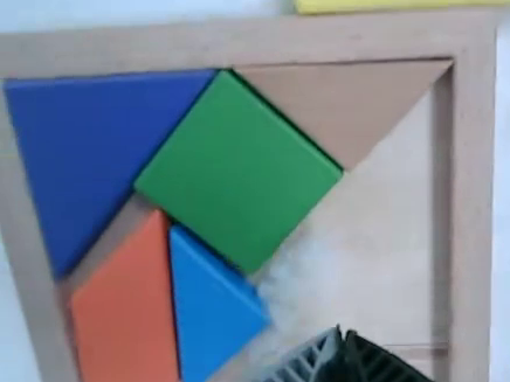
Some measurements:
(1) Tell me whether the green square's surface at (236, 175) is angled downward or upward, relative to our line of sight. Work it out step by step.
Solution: Normal (right, down, forward): [-0.19, 0.26, -0.95]
Result: down
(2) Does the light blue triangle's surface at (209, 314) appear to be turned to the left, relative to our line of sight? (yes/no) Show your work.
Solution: Normal (right, down, forward): [-0.23, 0.29, -0.93]
Result: yes
